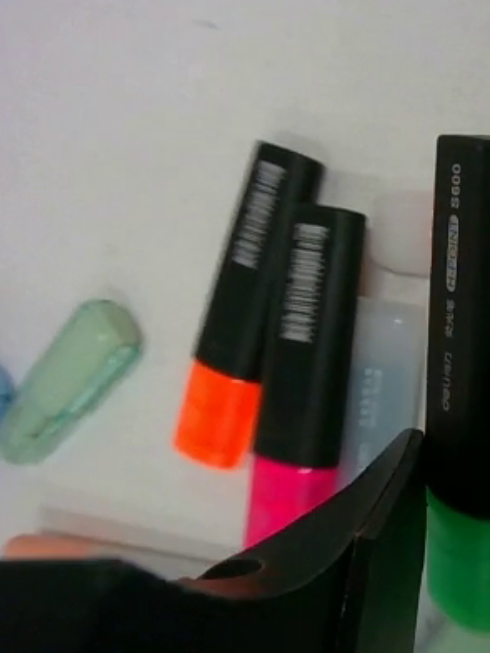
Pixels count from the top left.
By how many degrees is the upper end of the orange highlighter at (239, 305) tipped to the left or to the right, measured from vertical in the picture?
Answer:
13° to the right
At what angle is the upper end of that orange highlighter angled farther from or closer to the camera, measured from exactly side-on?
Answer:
11° closer to the camera
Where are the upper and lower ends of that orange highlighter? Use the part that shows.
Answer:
(276, 146) and (204, 465)
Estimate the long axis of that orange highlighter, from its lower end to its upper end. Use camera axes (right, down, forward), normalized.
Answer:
x=0.21, y=-0.96, z=-0.21
